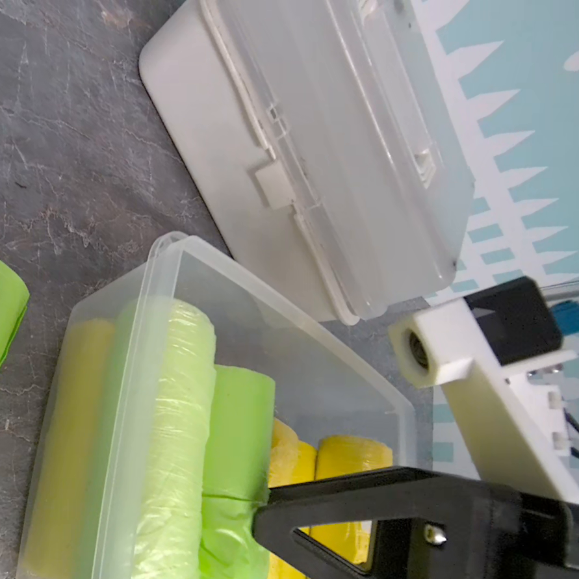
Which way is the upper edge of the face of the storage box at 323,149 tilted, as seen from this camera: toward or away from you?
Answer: toward me
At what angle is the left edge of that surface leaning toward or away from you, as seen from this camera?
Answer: 3 degrees away from me
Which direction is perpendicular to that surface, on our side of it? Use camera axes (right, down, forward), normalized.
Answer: x=-0.11, y=0.50, z=-0.86
